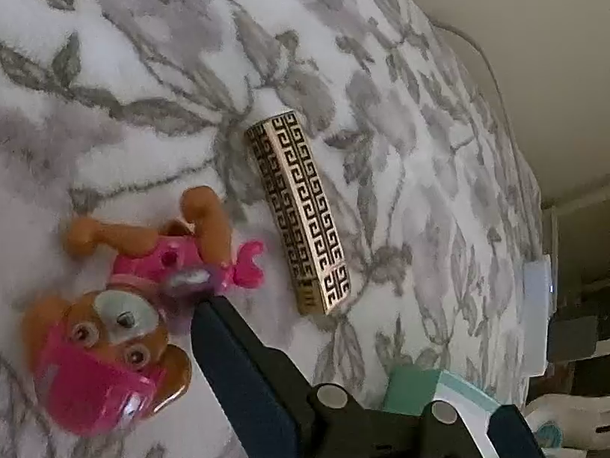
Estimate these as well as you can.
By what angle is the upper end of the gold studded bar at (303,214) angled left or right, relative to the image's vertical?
17 degrees left

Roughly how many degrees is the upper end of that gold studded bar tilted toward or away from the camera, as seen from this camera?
5 degrees toward the camera

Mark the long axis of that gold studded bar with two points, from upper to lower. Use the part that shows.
(269,118) and (328,313)

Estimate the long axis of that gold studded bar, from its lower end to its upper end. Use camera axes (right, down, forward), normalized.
(-0.31, -0.94, -0.11)

